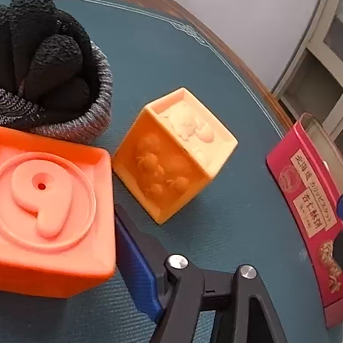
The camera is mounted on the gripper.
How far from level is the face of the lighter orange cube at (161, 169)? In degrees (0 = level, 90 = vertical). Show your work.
Normal (right, down, forward): (-0.44, 0.39, -0.81)
Up: (0.54, -0.56, -0.62)
Result: 87°
